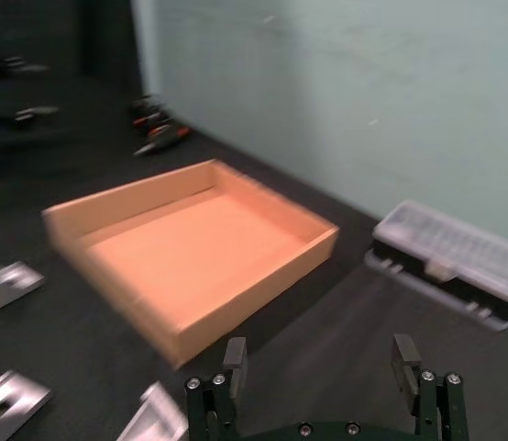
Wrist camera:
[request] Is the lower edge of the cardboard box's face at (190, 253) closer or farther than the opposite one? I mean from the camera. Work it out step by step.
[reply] Normal (right, down, forward): (0.11, -0.82, -0.57)
Result: Closer
